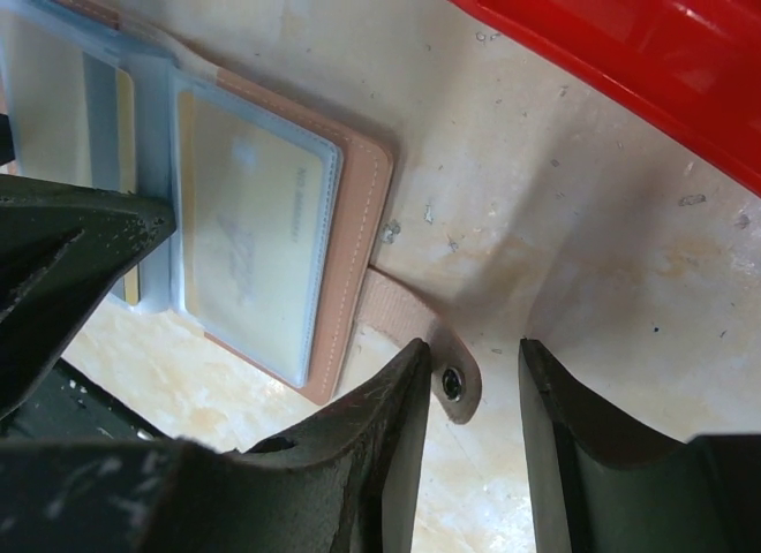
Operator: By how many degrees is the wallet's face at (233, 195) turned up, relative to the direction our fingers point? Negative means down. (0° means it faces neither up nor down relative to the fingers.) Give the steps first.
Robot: Normal (right, down, forward): x=-0.46, y=0.40, z=-0.79
Fingers: x=0.14, y=-0.76, z=0.64
Result: 24
